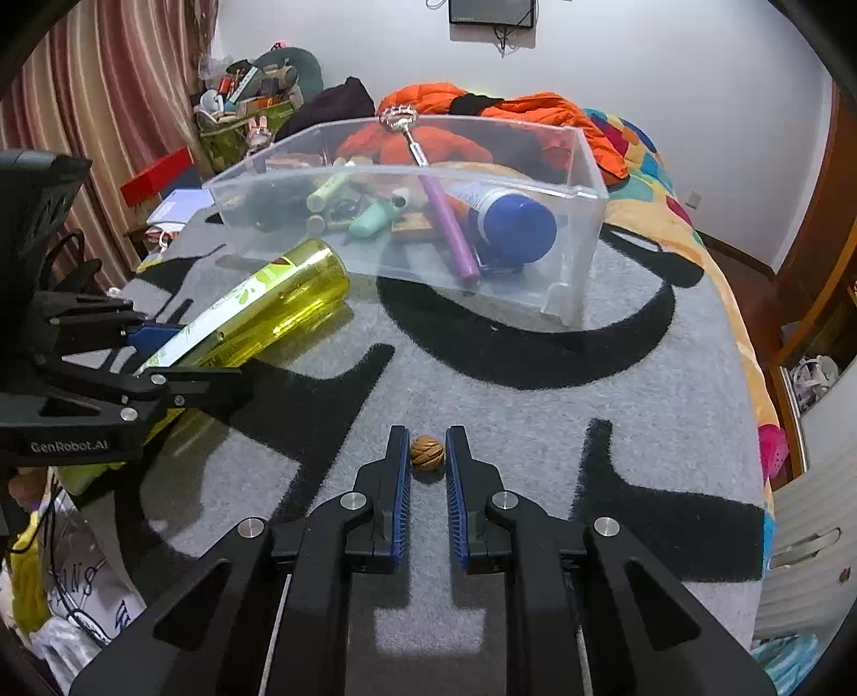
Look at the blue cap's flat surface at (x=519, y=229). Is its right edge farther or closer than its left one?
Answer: closer
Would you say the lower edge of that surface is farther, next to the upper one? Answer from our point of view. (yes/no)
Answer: yes
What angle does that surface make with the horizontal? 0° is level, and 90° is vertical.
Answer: 87°
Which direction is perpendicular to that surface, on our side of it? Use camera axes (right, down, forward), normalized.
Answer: [-0.35, 0.77, -0.53]
